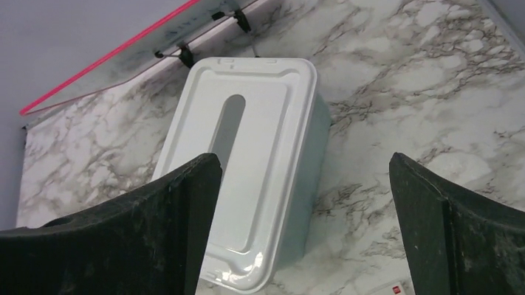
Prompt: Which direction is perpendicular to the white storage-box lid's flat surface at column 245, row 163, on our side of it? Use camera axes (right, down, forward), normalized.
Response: [-0.49, -0.26, -0.83]

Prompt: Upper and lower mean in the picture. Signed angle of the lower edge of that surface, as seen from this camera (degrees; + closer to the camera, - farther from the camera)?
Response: 15

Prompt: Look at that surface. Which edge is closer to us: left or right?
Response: Right.

